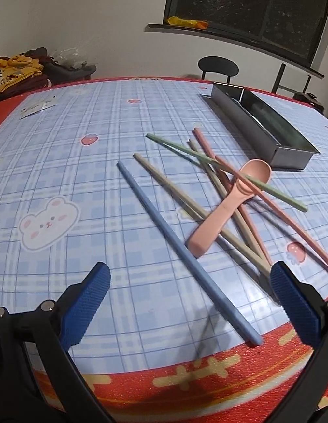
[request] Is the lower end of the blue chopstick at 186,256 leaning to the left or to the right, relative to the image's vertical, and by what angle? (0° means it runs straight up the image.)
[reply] right by 37°
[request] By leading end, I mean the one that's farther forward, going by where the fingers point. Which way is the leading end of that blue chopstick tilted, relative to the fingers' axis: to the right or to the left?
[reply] left
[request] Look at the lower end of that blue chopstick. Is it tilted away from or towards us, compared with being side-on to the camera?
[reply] towards
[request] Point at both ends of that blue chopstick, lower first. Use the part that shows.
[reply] 259,346 and 118,161
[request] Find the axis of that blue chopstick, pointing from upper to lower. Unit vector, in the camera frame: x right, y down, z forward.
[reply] [0.52, 0.69, -0.50]
